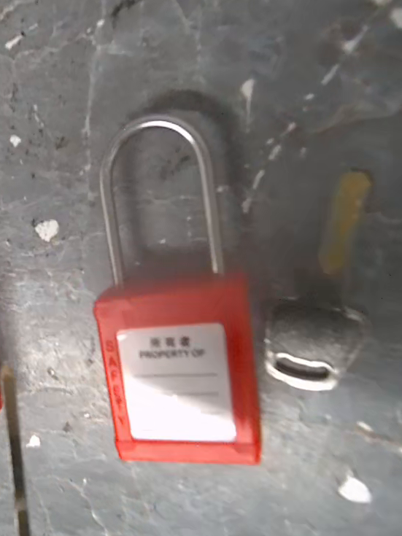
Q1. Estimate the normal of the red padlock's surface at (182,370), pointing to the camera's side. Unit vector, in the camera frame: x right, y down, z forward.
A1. x=-0.10, y=0.19, z=-0.98

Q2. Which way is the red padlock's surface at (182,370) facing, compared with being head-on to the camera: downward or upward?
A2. down

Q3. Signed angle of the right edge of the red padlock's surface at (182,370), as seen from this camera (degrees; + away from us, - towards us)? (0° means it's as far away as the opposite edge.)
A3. -8

